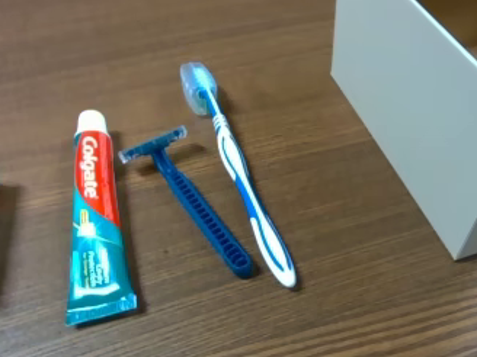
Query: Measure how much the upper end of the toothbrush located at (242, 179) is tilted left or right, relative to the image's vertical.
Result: left by 24 deg
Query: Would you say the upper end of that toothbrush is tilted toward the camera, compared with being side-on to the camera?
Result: nope
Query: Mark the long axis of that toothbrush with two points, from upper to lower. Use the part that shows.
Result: (189, 62) and (291, 288)
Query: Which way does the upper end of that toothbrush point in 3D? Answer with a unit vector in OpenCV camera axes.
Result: x=-0.31, y=-0.71, z=0.63
